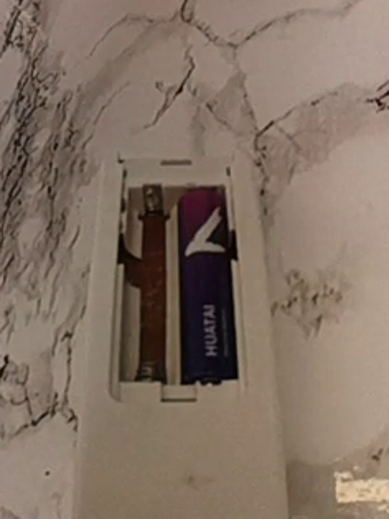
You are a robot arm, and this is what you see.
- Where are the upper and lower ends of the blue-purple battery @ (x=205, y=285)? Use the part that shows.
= (x=201, y=189) and (x=208, y=382)
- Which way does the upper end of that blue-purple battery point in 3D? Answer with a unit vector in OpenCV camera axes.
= [-0.02, -0.85, 0.53]
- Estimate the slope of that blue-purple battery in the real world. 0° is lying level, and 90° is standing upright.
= 2 degrees
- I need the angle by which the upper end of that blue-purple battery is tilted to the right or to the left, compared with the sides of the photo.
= To the left by 2 degrees
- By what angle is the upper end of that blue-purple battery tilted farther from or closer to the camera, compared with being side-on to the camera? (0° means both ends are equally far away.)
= Farther from the camera by 30 degrees
